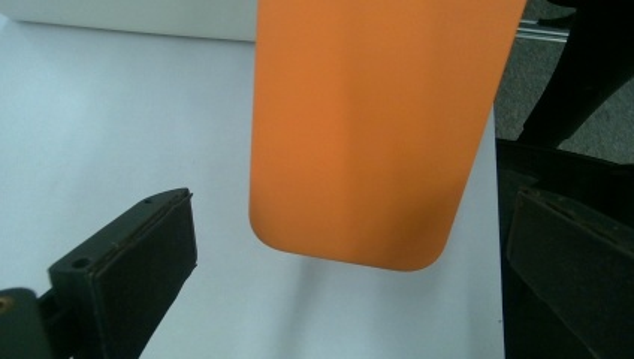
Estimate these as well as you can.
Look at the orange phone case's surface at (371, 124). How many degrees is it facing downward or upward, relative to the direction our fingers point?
downward by 4°
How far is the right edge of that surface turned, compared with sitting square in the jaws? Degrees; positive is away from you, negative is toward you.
-5
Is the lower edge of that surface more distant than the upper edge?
yes
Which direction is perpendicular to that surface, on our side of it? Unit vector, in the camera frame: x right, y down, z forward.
[-0.09, 0.37, -0.93]
